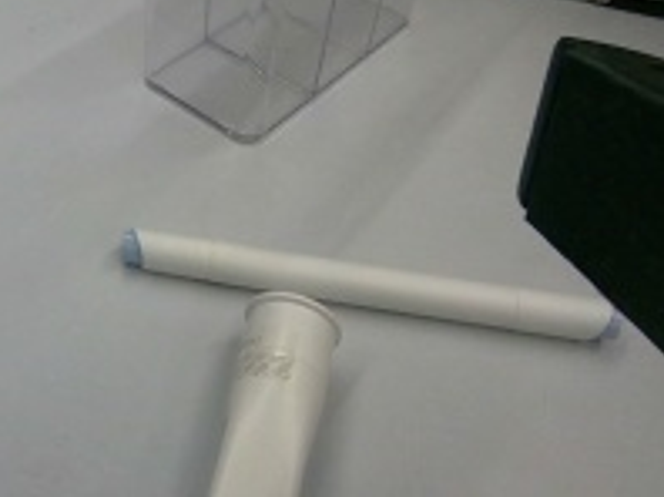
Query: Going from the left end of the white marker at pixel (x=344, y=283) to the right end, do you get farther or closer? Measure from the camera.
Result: farther
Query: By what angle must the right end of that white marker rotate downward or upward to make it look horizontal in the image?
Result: turn it 9° up
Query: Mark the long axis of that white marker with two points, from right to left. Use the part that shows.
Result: (x=615, y=324) and (x=121, y=249)
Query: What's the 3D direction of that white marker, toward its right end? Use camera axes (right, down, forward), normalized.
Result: [0.98, 0.12, 0.15]
